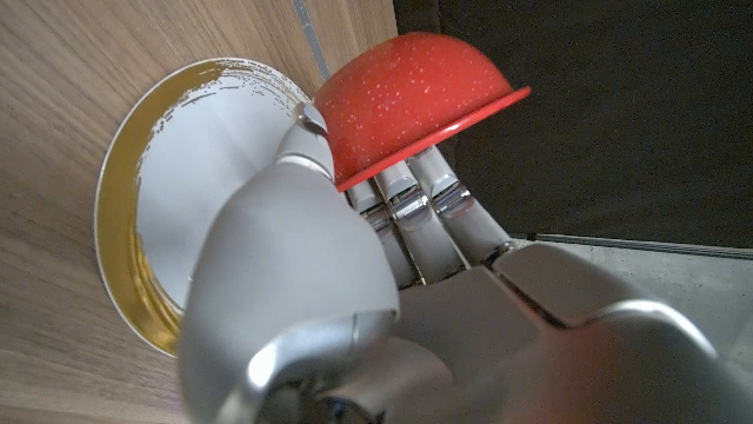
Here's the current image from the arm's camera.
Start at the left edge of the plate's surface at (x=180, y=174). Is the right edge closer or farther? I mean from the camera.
farther
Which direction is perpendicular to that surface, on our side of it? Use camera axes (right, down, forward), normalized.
x=0.91, y=0.16, z=-0.39
